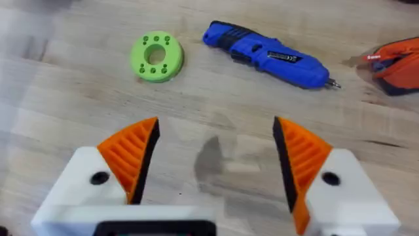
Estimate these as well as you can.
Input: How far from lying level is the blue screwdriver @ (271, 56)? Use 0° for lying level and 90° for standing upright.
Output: 2 degrees
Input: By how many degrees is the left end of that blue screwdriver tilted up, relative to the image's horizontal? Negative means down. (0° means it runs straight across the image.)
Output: 25
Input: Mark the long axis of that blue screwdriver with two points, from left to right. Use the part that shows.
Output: (207, 27) and (340, 88)
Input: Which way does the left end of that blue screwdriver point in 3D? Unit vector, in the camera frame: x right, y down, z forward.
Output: (-0.86, -0.47, 0.21)
